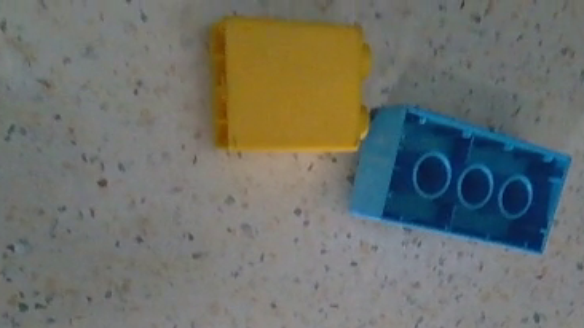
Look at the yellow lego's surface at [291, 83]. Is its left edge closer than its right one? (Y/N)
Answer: Y
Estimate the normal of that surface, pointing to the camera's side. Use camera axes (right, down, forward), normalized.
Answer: (0.36, 0.03, -0.93)
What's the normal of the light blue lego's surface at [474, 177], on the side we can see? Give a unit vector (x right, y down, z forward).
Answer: (0.36, -0.07, -0.93)
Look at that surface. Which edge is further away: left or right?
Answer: The right edge.
